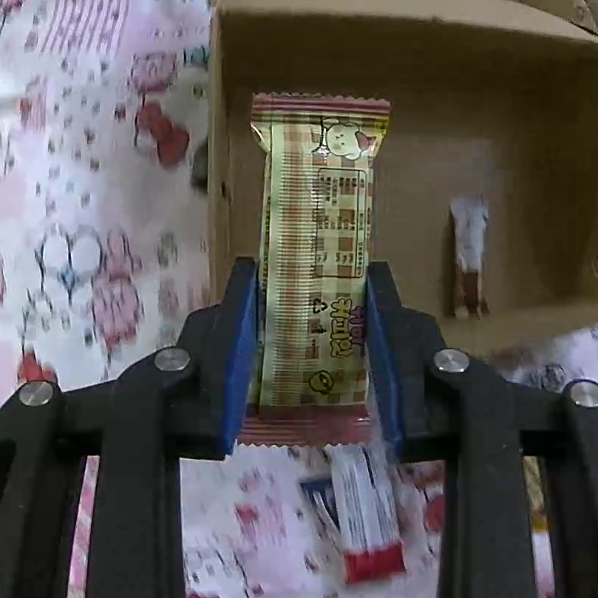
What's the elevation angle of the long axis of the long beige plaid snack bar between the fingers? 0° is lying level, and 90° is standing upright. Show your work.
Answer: Ends: upper x=328, y=95; lower x=307, y=414
Axis, lower to upper (right, down, forward): (0.06, -0.98, -0.20)
Up: (0.08, -0.22, -0.97)
Result: 24°.
